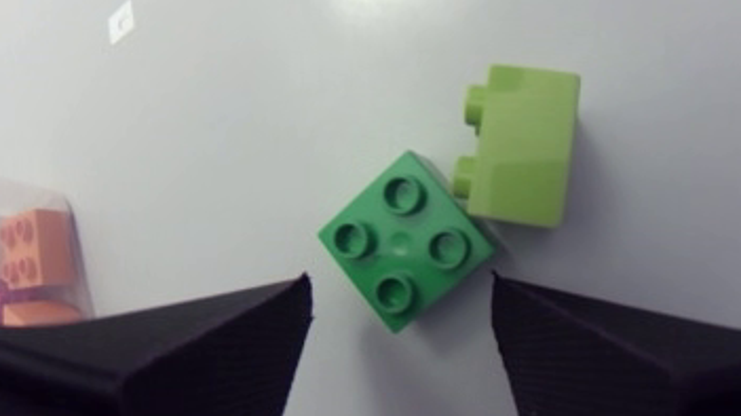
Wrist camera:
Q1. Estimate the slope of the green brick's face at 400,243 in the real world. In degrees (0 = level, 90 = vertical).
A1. 3°

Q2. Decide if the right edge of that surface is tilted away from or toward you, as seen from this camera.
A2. toward

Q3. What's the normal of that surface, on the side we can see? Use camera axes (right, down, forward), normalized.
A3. [-0.29, -0.01, -0.96]

